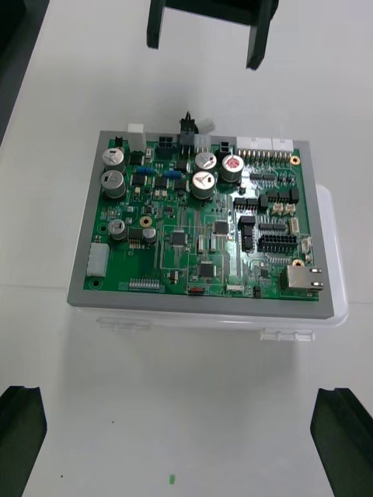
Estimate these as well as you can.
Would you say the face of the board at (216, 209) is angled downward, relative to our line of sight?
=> no
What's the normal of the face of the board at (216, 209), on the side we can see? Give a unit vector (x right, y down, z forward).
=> [0.02, -0.38, -0.93]
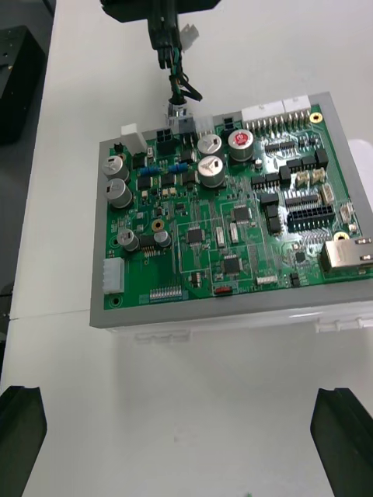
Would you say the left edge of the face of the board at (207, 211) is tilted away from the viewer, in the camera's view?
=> yes
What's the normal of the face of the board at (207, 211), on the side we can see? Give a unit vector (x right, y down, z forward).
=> [-0.22, -0.36, -0.90]
